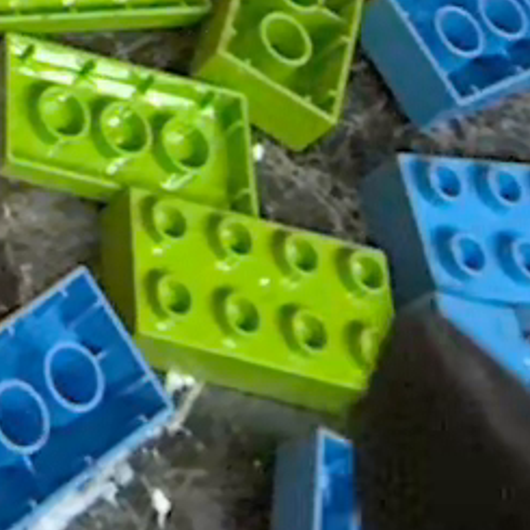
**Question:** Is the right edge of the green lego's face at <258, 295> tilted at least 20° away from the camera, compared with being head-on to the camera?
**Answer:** yes

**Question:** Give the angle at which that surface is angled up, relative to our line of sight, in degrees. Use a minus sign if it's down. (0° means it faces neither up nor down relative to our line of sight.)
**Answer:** 21

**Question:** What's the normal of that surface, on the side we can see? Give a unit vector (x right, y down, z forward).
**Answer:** x=0.49, y=-0.32, z=-0.81

